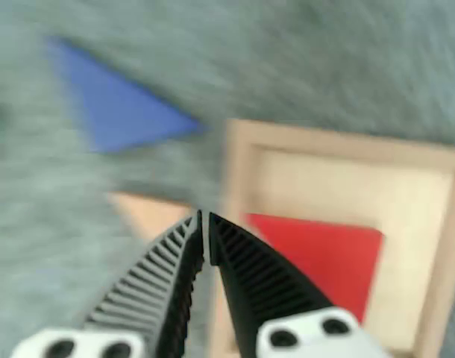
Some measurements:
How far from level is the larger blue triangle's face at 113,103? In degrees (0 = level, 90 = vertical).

3 deg

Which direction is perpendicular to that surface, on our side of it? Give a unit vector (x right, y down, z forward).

x=-0.03, y=0.23, z=-0.97

